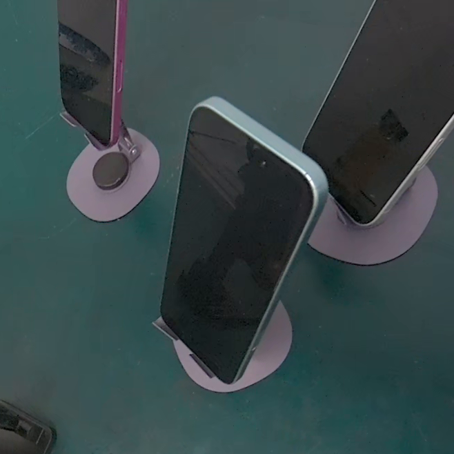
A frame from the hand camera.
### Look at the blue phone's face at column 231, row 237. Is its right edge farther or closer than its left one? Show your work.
Normal (right, down, forward): [-0.65, 0.41, -0.64]
Result: Closer.

